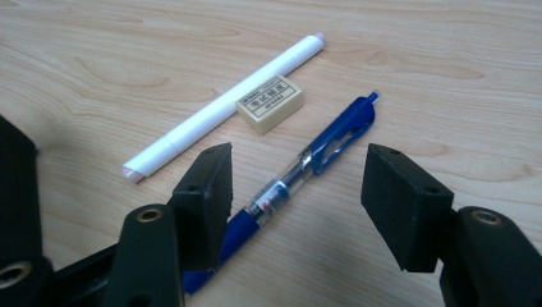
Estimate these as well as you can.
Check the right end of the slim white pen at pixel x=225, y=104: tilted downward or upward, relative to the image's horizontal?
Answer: up
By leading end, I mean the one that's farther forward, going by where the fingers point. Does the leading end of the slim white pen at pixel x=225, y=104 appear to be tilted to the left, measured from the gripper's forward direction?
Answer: no
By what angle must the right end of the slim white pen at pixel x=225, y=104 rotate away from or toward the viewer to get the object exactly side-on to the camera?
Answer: turn it toward the viewer by 18°
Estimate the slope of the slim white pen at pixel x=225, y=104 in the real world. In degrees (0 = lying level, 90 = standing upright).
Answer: 1°
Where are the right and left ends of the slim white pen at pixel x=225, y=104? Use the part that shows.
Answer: x=322, y=32 and x=127, y=178
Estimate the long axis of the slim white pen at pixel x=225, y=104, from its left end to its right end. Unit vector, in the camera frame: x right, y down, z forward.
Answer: x=0.73, y=-0.62, z=0.27
